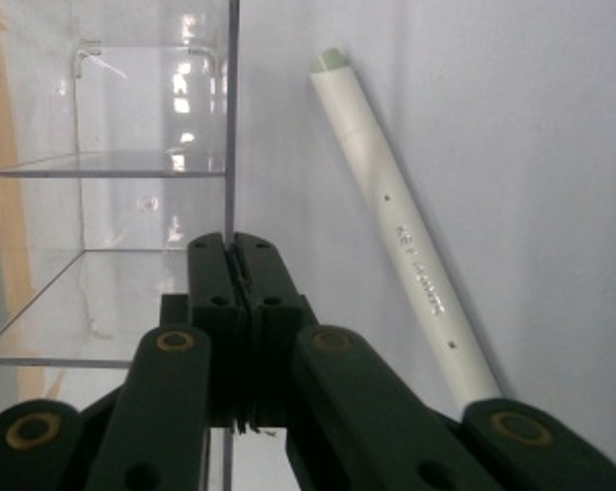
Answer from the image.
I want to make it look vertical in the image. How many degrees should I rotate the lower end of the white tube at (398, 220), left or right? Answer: turn it left by 25°
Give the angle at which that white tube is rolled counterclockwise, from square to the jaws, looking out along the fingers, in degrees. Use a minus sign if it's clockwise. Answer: 25
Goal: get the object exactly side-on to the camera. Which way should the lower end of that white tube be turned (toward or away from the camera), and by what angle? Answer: turn it toward the camera by 4°
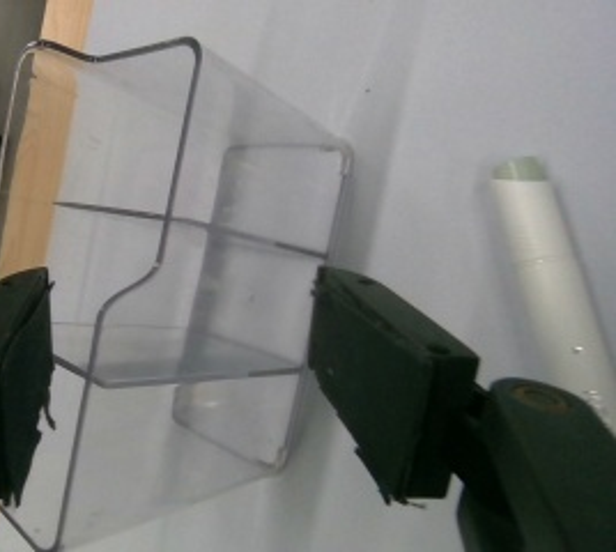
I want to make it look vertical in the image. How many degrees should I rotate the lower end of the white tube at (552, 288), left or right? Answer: turn it left by 17°
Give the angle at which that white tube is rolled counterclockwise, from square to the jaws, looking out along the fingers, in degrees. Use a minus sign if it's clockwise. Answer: 14
